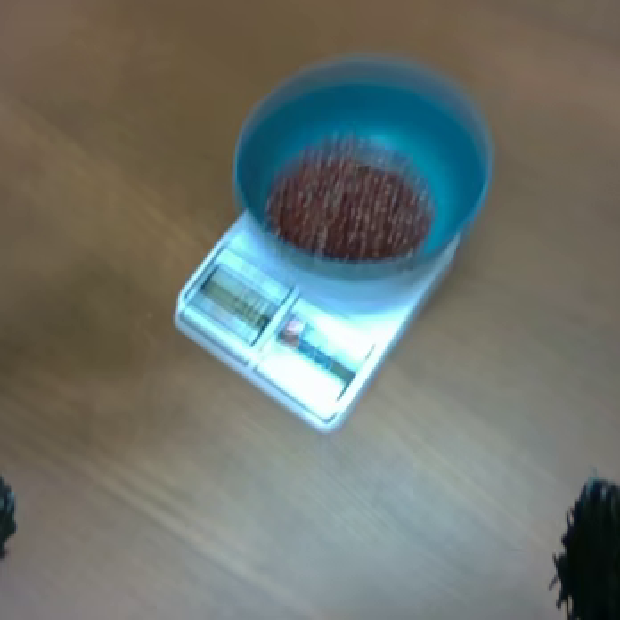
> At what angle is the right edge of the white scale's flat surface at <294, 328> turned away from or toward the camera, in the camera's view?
Toward by 9 deg
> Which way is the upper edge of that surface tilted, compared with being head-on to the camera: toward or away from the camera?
Away
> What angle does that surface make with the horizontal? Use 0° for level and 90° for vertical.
7 deg
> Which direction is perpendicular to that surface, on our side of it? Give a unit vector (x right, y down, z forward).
[-0.13, -0.31, -0.94]
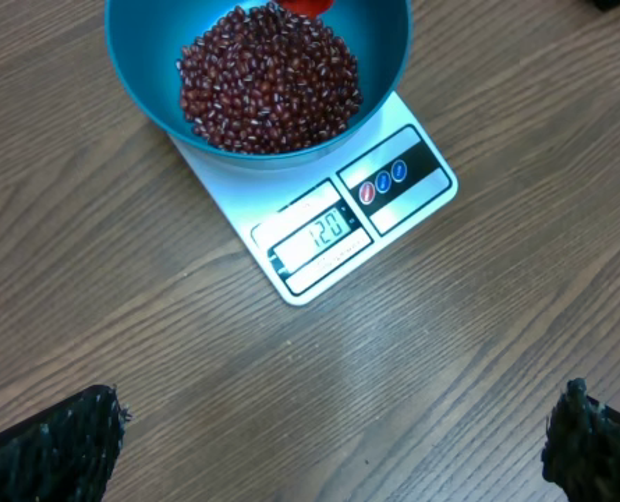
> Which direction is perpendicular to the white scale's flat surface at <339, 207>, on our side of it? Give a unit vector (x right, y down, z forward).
[0.06, -0.08, -0.99]
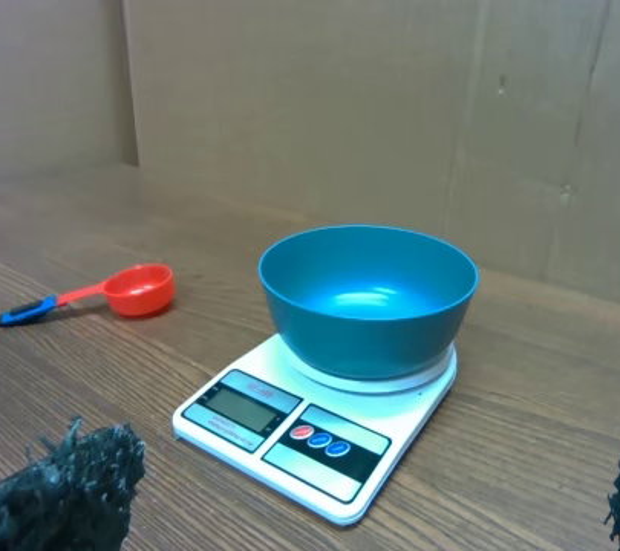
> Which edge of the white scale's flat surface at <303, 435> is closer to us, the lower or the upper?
Lower
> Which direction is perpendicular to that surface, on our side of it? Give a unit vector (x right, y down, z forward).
[-0.06, -0.85, -0.52]
